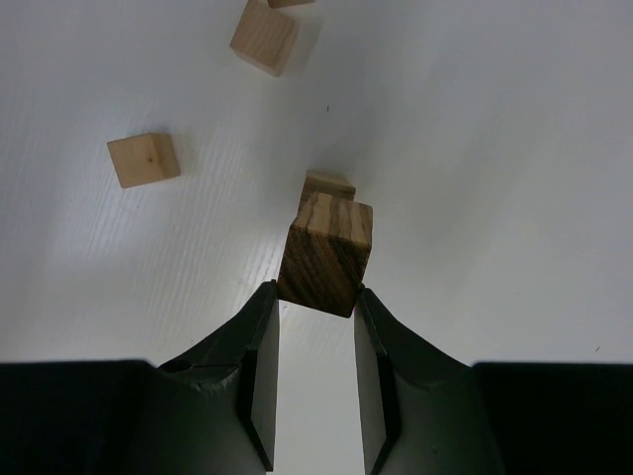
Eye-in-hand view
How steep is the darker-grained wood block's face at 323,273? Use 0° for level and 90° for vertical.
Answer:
10 degrees.
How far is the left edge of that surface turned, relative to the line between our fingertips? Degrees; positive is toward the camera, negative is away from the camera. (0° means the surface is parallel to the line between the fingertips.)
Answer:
-8
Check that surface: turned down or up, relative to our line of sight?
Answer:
Down.
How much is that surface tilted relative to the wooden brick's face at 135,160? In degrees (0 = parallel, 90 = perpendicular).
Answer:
11 degrees.
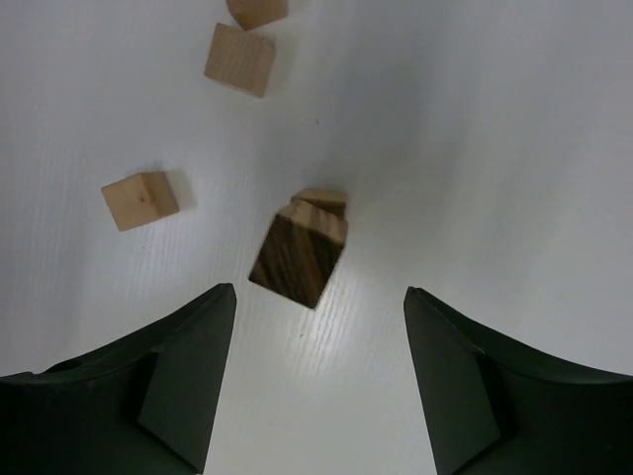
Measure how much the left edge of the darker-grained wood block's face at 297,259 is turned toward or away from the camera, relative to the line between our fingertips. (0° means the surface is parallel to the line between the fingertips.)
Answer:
Away by 4 degrees.
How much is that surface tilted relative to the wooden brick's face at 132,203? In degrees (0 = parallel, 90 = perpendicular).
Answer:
0 degrees.
